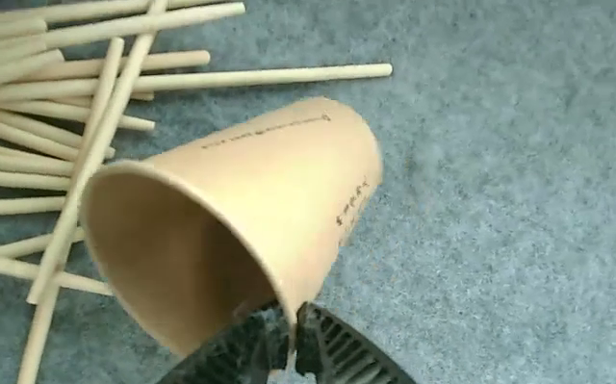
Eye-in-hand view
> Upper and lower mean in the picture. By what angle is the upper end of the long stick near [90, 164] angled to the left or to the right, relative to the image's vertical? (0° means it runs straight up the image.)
right by 23°
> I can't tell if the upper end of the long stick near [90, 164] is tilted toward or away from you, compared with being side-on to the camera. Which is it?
away
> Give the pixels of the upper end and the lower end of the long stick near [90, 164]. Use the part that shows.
[148, 30] and [31, 303]
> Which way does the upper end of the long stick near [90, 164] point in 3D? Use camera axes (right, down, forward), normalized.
(0.28, -0.91, 0.29)
